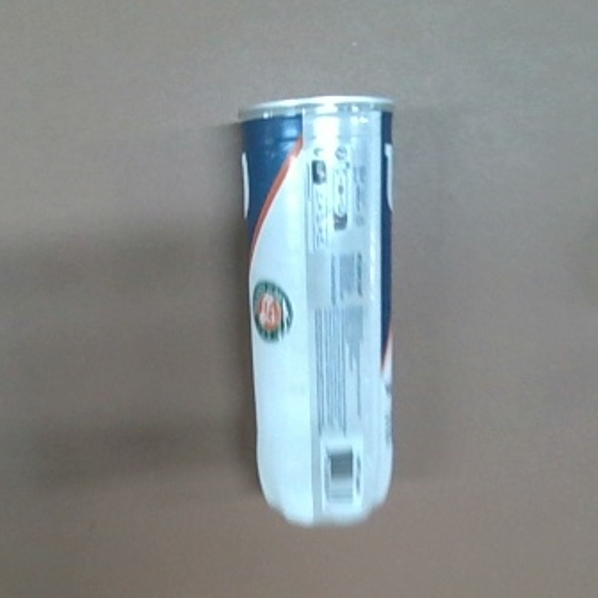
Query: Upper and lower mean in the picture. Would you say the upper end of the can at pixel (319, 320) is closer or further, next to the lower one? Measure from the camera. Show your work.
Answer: Ends: upper (316, 97); lower (321, 524)
Axis, lower to upper (right, down, forward): [-0.03, -0.99, -0.16]
Result: Closer.
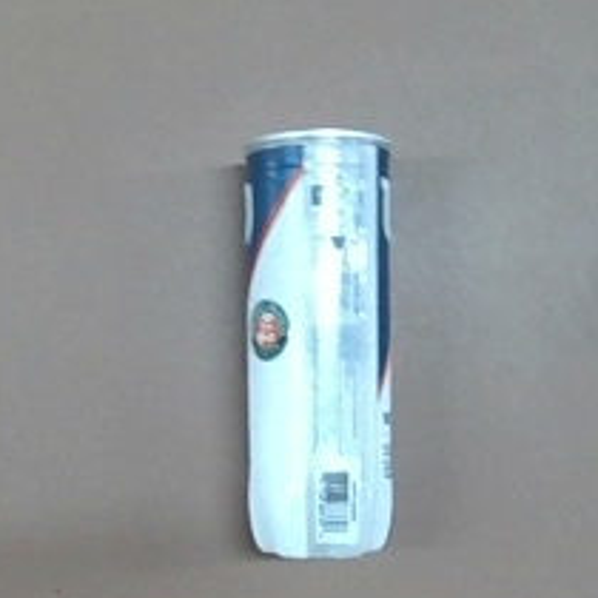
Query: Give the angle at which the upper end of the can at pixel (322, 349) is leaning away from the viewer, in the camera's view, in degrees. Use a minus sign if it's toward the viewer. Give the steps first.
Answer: Ends: upper (320, 130); lower (323, 557)
Axis, lower to upper (right, down, forward): [-0.02, -1.00, 0.08]
Result: 2
